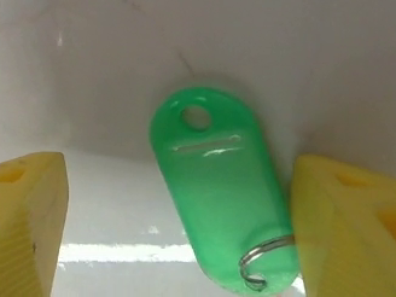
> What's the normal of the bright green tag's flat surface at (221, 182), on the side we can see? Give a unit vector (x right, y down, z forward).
[-0.14, 0.57, -0.81]
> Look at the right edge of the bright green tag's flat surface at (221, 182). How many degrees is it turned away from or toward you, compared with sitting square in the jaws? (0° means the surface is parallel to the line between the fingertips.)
10 deg toward.
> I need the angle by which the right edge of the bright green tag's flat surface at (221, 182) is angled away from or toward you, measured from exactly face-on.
7 deg toward.
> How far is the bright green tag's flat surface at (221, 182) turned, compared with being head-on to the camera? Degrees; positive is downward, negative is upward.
39
